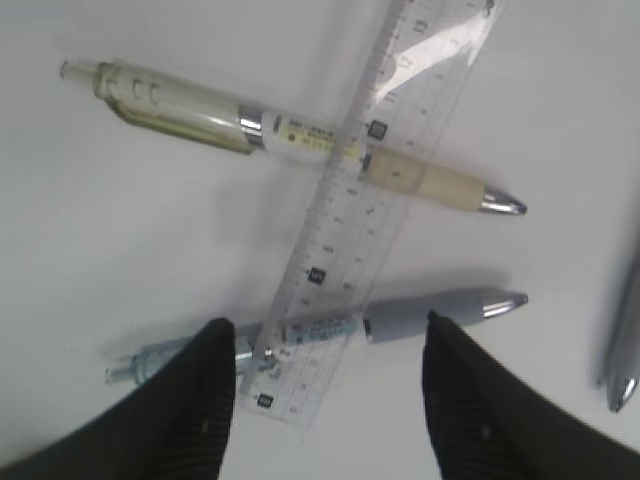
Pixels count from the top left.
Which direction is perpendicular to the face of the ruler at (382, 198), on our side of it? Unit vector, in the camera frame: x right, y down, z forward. (-0.01, 0.32, -0.95)
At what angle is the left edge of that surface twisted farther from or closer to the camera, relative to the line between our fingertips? 0°
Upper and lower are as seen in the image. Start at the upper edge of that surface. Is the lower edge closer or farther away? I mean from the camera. Farther away
